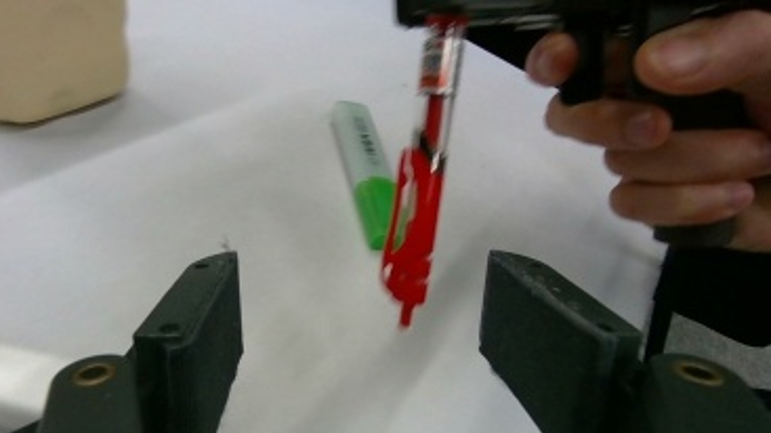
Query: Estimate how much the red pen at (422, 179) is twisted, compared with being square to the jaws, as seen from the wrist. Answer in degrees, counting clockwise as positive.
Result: 7
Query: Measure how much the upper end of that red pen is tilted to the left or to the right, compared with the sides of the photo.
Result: 9° to the right
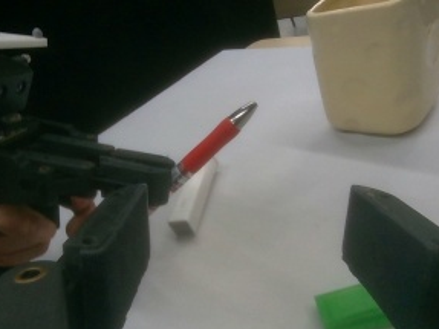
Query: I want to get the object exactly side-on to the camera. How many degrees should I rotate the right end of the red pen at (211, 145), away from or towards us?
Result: Turn it 9° away from us
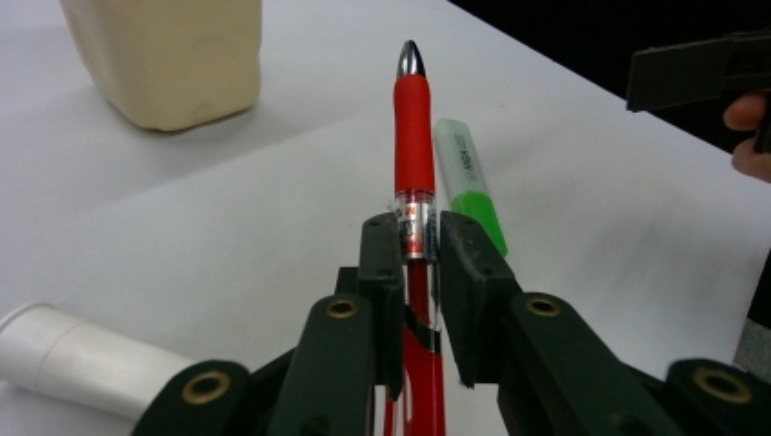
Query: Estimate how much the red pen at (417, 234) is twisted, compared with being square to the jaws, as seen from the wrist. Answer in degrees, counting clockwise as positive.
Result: -2
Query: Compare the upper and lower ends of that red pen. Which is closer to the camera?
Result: The lower end
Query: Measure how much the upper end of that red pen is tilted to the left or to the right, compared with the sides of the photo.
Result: 3° to the left
